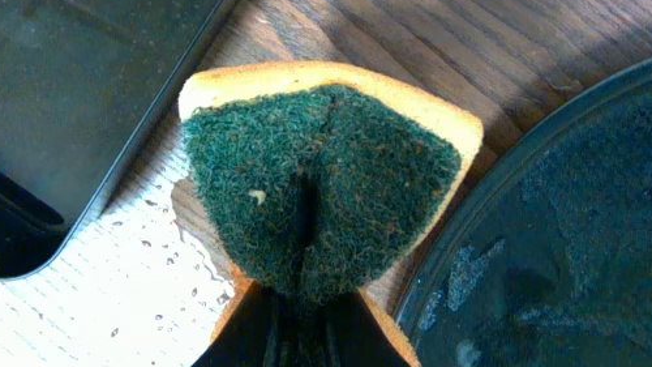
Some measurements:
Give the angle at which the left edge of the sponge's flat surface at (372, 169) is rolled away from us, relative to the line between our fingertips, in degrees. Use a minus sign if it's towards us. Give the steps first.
Normal (right, down, forward): (-0.02, 0.17, -0.99)
Line between the fingertips: (1.00, 0.01, 0.06)
Result: 5
